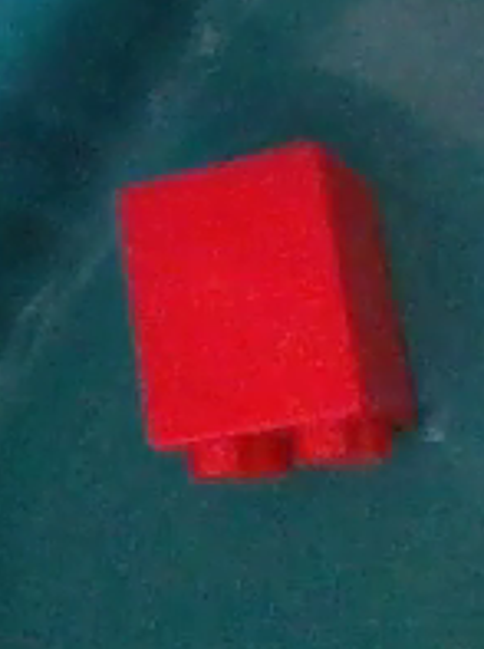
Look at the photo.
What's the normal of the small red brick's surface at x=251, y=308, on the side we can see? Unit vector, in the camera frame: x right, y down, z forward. [-0.32, -0.09, -0.94]
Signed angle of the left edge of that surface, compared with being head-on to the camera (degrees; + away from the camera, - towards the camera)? 18
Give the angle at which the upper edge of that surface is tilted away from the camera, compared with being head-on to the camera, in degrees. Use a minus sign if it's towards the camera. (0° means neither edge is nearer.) 6
